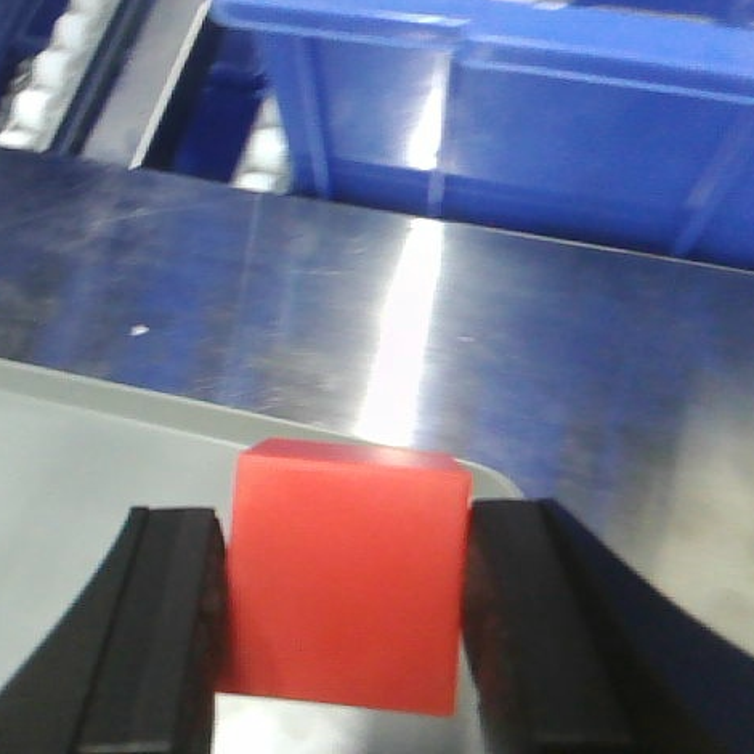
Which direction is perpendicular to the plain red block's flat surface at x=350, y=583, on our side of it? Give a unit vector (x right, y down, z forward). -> [-0.02, 0.04, -1.00]
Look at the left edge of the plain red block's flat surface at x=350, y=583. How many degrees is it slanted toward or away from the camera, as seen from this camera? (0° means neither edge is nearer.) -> 3° away
